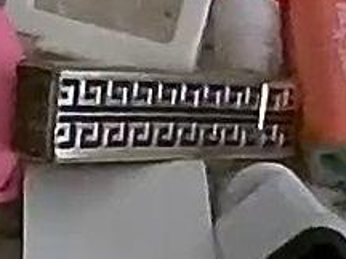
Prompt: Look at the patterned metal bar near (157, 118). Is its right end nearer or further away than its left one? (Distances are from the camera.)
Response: further away

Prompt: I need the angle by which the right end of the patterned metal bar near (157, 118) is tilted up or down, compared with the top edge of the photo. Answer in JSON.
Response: {"direction": "down", "degrees": 2}

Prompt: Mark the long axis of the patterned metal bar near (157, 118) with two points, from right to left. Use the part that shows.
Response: (297, 124) and (15, 115)

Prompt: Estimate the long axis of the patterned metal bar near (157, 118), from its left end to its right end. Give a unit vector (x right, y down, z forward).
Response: x=0.73, y=0.01, z=0.68

